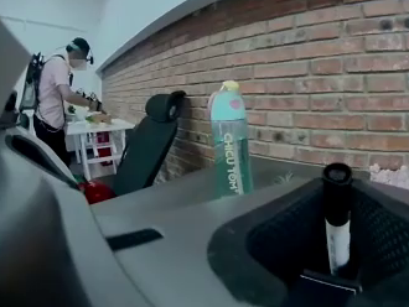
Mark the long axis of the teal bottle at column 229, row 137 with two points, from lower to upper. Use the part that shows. column 236, row 195 and column 226, row 80
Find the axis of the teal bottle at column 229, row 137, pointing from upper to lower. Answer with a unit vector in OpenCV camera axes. [0.11, 0.97, 0.21]
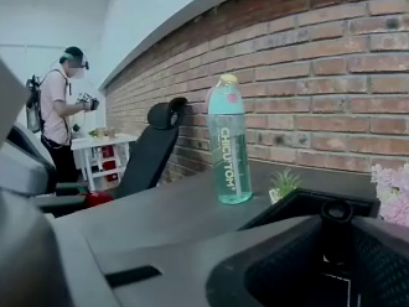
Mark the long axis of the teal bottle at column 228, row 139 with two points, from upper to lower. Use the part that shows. column 225, row 74 and column 237, row 203
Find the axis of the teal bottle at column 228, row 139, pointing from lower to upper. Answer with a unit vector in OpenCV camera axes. [-0.13, -0.98, -0.16]
